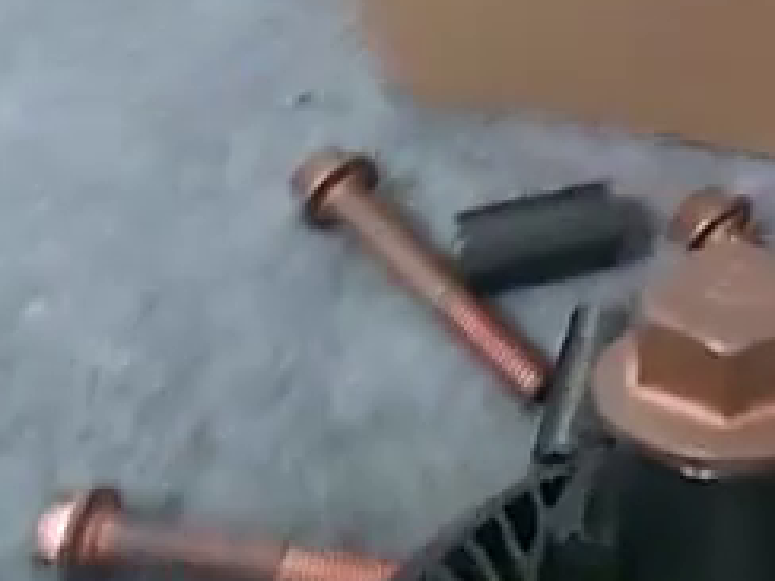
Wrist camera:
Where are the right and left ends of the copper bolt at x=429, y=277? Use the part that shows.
x=547, y=389 and x=306, y=160

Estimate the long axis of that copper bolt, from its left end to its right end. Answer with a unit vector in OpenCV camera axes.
x=0.63, y=0.64, z=-0.43

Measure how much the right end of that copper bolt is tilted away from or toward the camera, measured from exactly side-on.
toward the camera by 25°

